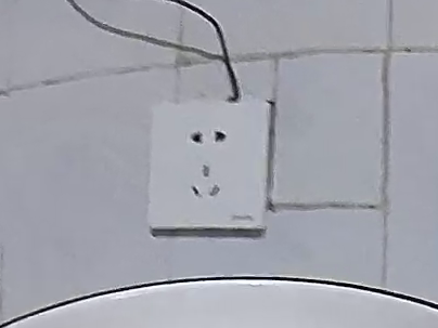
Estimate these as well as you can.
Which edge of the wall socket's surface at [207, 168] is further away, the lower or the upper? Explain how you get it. Normal (right, down, forward): x=-0.40, y=-0.16, z=-0.90
Result: The upper edge
